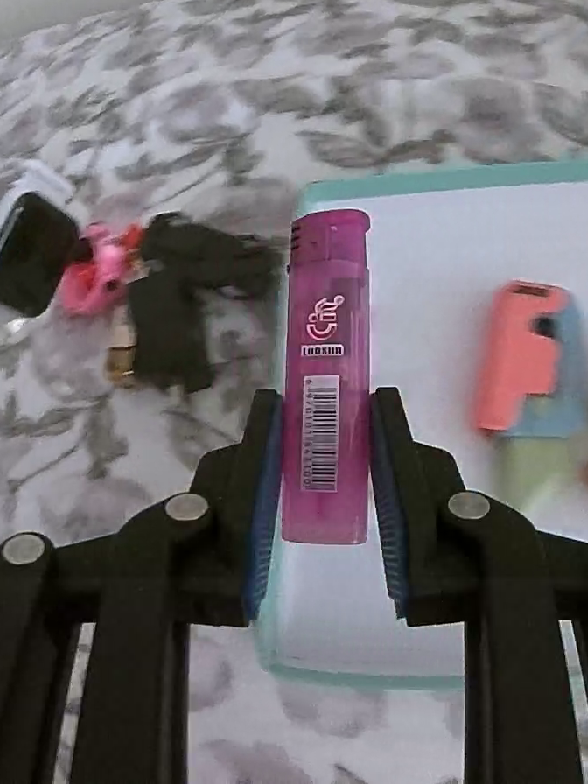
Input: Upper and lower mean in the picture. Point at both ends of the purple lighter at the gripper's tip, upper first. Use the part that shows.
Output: column 332, row 209 and column 321, row 543
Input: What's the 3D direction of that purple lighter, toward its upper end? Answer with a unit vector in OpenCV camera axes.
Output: x=0.05, y=-0.99, z=0.10
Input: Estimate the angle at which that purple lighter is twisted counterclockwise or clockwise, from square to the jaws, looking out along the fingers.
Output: clockwise by 2°
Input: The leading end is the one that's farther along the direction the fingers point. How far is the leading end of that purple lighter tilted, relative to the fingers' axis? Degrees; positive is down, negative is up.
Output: -56
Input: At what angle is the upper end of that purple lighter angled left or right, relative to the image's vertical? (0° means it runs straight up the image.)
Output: right by 2°
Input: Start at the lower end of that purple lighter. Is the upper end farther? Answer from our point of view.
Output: yes
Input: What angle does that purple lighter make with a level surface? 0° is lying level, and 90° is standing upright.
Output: 13°
